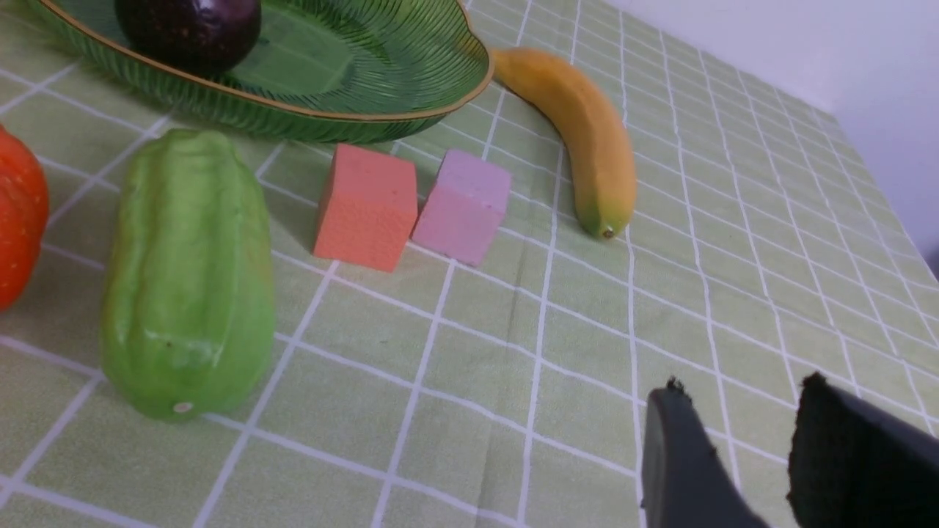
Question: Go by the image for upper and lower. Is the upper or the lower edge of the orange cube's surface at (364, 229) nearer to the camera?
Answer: the upper edge

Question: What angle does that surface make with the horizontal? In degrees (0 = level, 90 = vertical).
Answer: 89 deg

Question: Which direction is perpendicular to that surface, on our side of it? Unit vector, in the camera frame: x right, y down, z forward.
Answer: (0.06, 0.67, -0.74)

